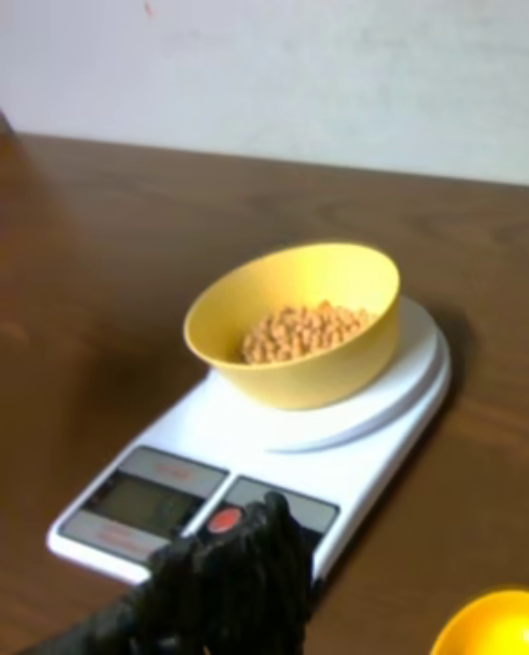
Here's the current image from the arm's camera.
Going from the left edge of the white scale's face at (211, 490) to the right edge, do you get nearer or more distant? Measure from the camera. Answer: Nearer
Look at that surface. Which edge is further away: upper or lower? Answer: Upper
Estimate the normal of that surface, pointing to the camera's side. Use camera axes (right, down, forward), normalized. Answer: x=-0.38, y=-0.71, z=-0.59
